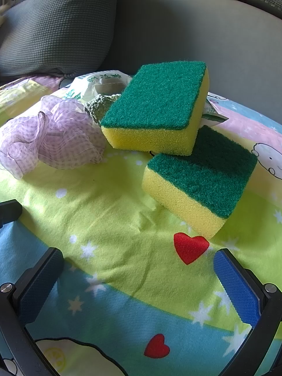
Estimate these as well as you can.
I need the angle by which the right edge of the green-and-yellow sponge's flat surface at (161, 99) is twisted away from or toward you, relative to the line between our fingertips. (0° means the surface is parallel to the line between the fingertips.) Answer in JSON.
{"direction": "toward", "degrees": 19}
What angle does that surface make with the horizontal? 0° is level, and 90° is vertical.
23 degrees.
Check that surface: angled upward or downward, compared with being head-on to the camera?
Up.
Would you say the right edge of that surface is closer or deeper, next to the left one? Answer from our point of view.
Closer.
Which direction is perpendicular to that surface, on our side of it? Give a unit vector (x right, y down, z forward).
x=-0.31, y=-0.43, z=-0.85
